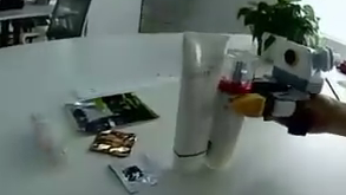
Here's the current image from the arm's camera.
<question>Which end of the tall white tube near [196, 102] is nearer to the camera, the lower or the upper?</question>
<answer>upper</answer>
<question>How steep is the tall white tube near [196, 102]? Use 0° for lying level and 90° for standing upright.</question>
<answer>88°</answer>
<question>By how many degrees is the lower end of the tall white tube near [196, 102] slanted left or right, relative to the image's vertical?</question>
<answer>8° left</answer>
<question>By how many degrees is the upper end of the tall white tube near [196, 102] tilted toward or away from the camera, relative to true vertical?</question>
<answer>1° away</answer>
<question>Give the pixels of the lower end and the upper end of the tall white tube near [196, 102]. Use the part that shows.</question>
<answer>[186, 171] and [205, 33]</answer>
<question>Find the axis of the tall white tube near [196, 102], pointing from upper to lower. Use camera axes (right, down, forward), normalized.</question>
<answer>(-0.09, 0.92, 0.39)</answer>
